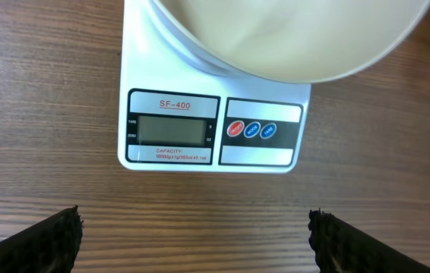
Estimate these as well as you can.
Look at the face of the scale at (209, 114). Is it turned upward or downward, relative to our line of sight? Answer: Down.
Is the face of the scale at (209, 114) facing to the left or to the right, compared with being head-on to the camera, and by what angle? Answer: Right by 14 degrees.
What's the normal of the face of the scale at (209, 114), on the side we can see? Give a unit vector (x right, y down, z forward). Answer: [0.26, 0.23, -0.94]
